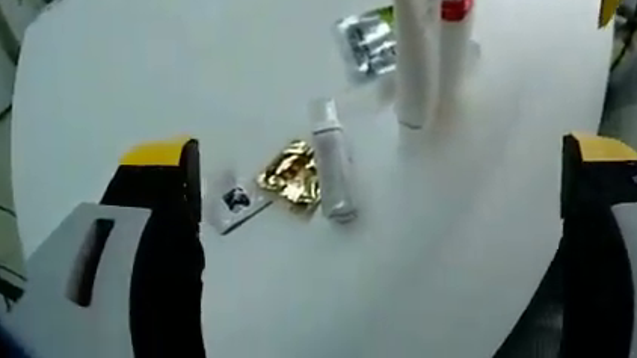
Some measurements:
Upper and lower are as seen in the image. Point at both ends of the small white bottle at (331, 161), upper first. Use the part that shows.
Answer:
(322, 99) and (341, 221)
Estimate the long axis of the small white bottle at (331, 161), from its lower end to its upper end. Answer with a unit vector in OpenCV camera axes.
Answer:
[-0.09, -0.89, 0.45]
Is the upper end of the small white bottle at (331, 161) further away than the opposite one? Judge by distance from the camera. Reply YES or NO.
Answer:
YES
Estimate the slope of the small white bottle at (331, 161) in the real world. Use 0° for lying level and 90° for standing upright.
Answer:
1 deg.
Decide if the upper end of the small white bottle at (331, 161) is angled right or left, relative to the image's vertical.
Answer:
Left.
